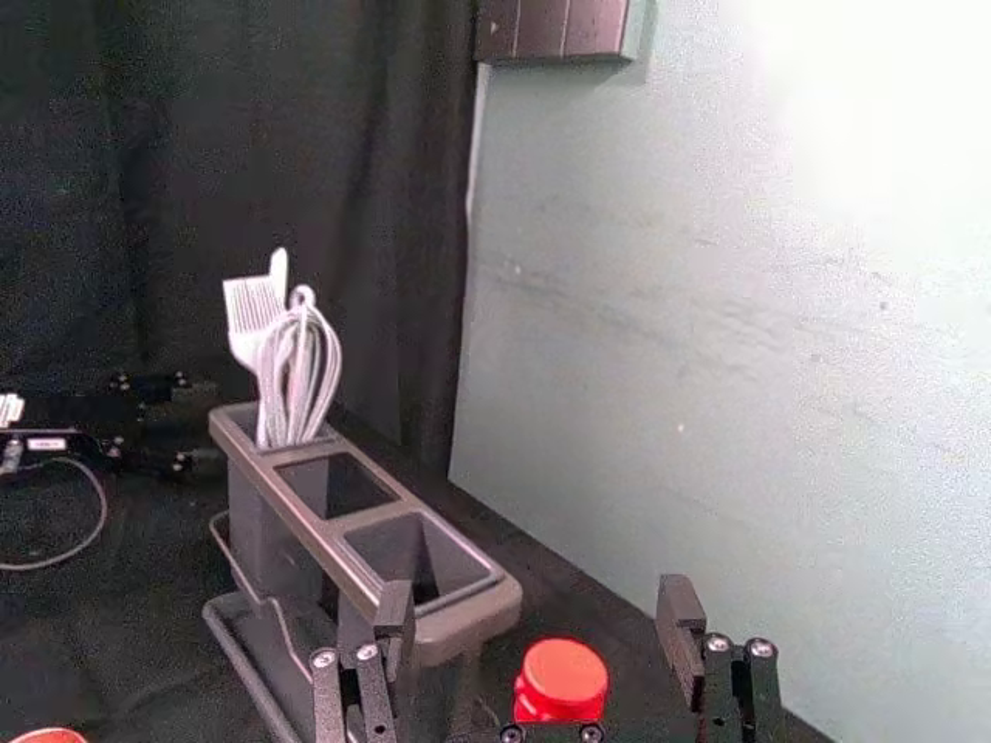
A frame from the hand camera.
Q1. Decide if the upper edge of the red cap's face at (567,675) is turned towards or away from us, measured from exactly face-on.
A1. away

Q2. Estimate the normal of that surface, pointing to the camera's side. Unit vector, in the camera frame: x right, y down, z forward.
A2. [0.05, -0.93, -0.37]

